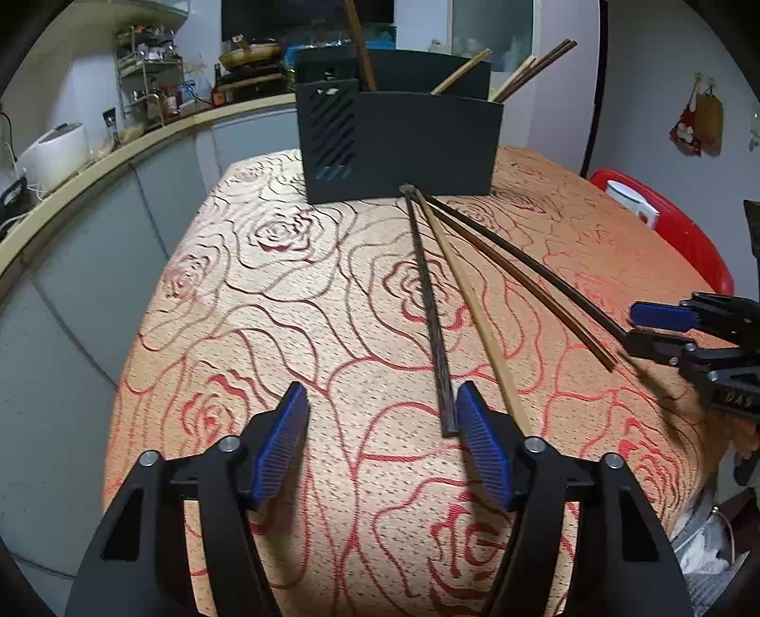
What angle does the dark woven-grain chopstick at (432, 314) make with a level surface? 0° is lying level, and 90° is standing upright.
0°
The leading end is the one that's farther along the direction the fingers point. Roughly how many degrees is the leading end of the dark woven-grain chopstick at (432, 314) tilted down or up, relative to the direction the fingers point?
Up by 30°
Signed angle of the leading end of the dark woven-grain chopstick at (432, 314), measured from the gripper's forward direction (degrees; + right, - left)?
0
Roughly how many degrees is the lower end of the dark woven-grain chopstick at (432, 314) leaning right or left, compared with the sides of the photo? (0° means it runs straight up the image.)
Right by 10°
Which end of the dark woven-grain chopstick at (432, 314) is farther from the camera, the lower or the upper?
Upper
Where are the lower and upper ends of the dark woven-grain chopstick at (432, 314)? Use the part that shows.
(451, 436) and (406, 193)
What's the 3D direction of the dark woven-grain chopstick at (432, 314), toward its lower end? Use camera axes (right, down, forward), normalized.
x=0.01, y=0.70, z=-0.71
